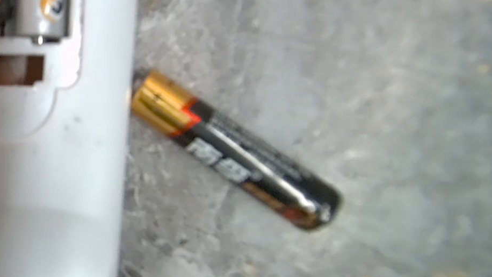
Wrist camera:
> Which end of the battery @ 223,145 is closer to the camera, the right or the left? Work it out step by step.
Ends: right 332,218; left 138,88
Axis, left to right (right, down, forward): x=0.78, y=0.57, z=0.27
Result: the left end
